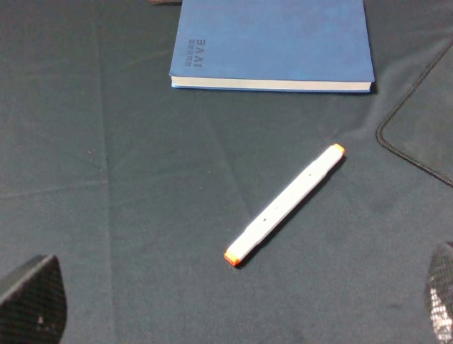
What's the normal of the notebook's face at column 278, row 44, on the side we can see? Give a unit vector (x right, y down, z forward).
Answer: [-0.06, -0.53, -0.84]
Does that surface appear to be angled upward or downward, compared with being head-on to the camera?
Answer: Up.
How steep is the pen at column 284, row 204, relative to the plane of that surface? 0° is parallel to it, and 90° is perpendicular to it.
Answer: 0°.
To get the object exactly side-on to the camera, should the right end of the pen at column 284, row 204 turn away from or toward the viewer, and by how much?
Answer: Turn it toward the viewer by 23°.
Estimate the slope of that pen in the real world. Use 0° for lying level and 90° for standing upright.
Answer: 2°.
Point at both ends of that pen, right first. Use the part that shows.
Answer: column 343, row 148 and column 227, row 260
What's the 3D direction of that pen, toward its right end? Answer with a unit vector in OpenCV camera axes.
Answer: [0.71, -0.62, 0.34]
